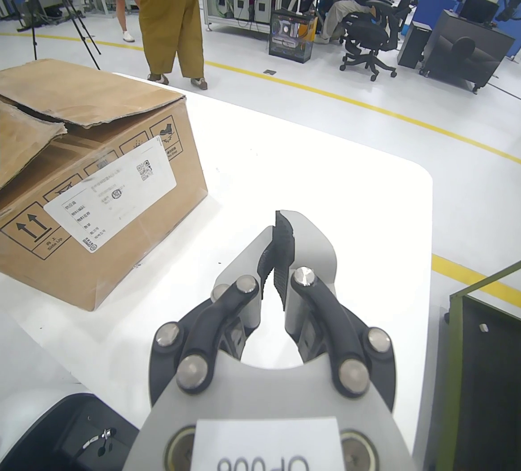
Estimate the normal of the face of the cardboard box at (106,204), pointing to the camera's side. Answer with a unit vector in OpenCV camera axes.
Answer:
x=0.86, y=0.42, z=-0.29
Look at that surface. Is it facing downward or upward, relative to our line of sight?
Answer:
Downward
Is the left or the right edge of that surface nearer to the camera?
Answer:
The left edge
